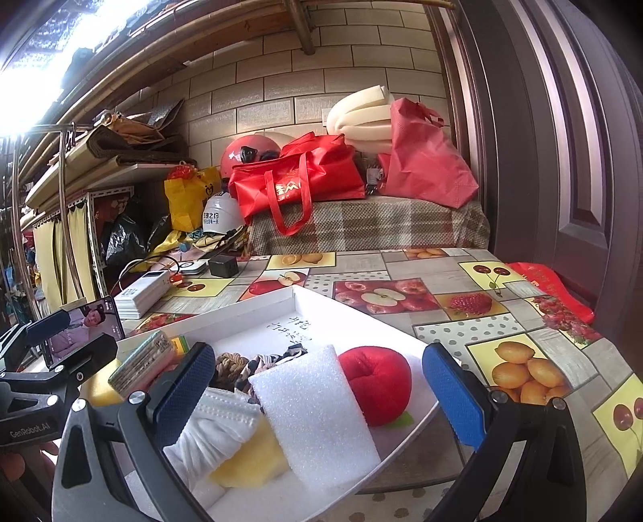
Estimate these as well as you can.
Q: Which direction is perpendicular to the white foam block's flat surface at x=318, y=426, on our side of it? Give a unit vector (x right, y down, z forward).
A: [-0.06, -0.34, -0.94]
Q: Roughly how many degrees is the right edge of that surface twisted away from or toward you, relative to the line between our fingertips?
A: toward by 4 deg
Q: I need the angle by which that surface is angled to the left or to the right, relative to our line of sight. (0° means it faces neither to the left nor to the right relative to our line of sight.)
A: left by 4 deg
